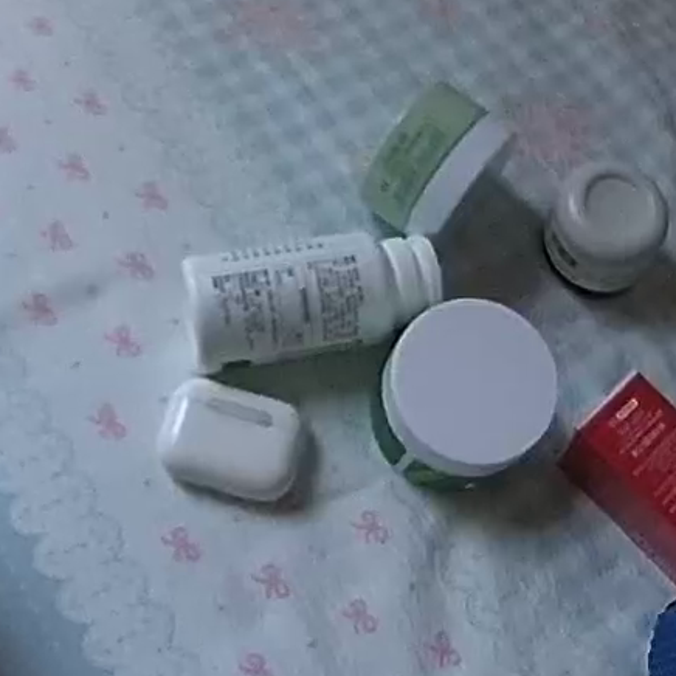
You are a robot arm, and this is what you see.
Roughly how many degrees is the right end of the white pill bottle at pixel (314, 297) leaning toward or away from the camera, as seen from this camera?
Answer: away by 14°
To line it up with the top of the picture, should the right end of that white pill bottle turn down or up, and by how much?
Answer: turn it down by 9°
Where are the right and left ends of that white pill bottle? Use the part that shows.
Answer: (442, 276) and (185, 318)
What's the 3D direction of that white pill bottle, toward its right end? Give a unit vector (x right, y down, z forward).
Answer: x=0.95, y=-0.17, z=0.25
